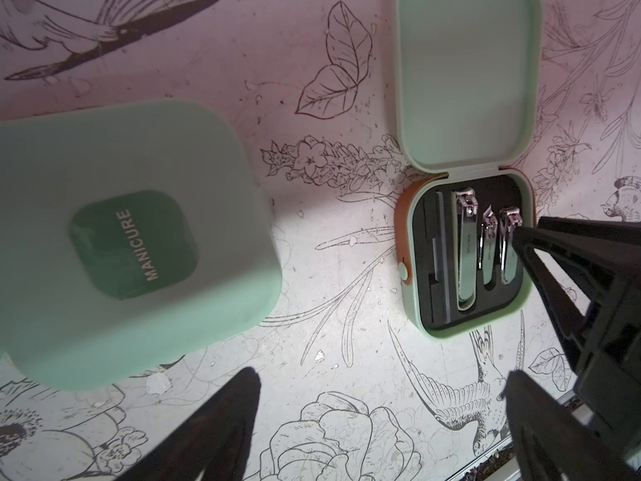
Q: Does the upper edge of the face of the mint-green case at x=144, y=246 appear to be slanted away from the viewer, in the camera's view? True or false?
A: false
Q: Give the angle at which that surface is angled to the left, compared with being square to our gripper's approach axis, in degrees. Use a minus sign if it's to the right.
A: -22
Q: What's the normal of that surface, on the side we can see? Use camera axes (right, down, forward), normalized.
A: (0.14, 0.18, -0.97)
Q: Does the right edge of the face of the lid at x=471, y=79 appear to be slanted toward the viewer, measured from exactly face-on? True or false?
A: false
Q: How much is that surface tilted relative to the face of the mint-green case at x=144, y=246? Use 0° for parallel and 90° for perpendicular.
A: 1 deg
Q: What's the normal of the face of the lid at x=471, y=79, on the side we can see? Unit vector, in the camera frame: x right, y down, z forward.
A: (0.15, 0.19, -0.97)
